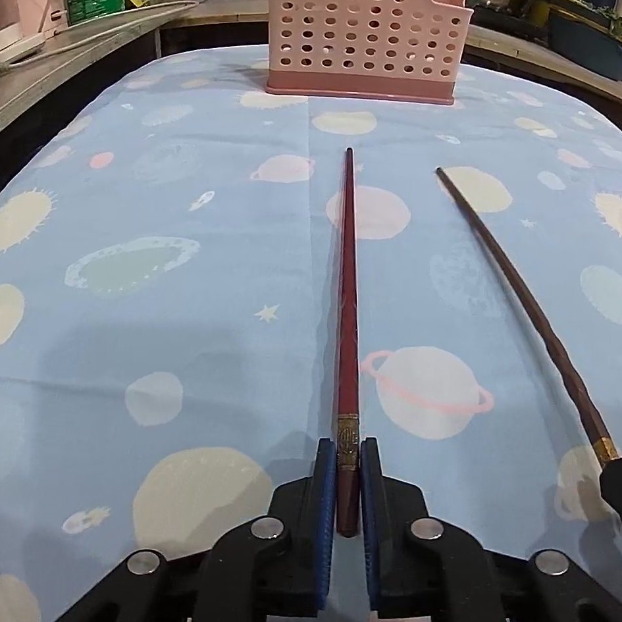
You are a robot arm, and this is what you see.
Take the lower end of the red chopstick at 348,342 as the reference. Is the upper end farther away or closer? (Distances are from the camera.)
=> farther away
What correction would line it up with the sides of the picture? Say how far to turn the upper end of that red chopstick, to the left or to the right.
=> 0°
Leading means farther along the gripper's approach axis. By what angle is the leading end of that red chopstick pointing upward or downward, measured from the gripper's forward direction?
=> 38° up
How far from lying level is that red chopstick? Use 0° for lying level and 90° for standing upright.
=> 2°
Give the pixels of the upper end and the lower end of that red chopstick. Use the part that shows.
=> 348,148 and 347,536
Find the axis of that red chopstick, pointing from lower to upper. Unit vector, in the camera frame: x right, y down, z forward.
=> [0.06, -0.75, 0.66]
